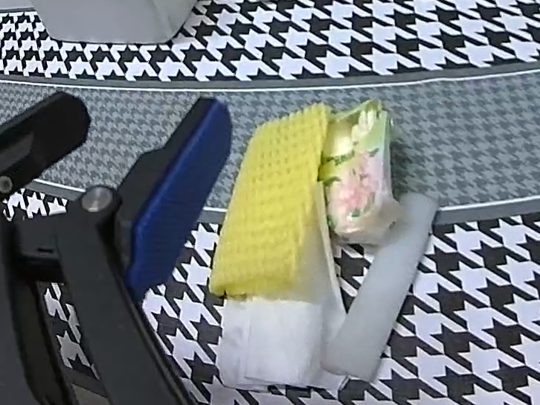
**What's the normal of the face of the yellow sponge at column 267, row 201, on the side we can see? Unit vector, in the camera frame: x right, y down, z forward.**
[-0.66, -0.50, -0.57]

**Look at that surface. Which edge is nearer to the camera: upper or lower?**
lower

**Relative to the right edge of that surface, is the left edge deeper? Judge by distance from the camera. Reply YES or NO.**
YES

